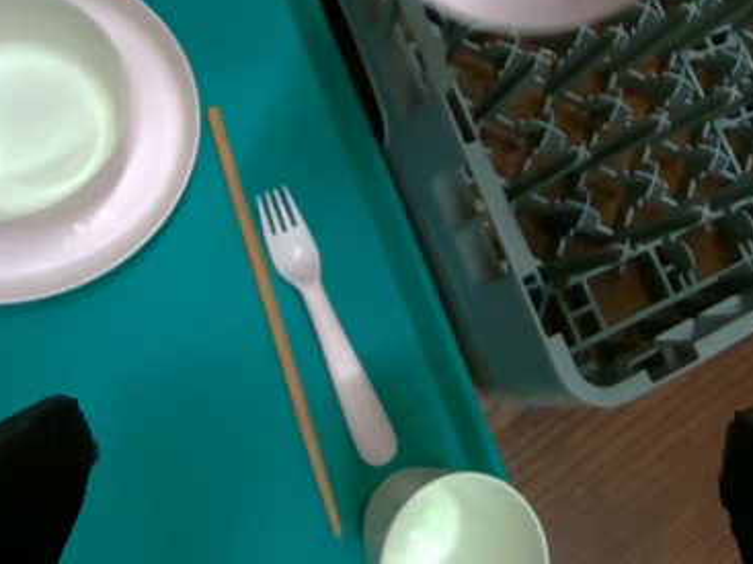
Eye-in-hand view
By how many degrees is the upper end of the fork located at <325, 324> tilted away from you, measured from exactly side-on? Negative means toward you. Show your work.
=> Ends: upper <267, 193>; lower <386, 462>
Axis, lower to upper (right, down, forward): (-0.42, -0.91, 0.03)
Result: 0
